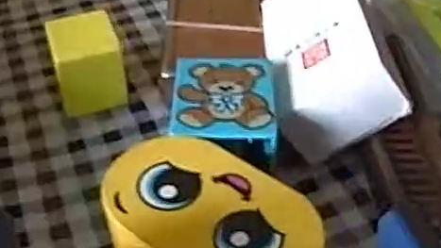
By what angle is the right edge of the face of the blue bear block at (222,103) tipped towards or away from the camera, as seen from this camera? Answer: 0 degrees.
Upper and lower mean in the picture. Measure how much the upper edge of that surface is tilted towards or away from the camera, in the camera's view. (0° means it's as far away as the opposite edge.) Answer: Away by 49 degrees.
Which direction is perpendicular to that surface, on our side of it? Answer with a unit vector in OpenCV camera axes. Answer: x=0.00, y=-0.73, z=-0.68
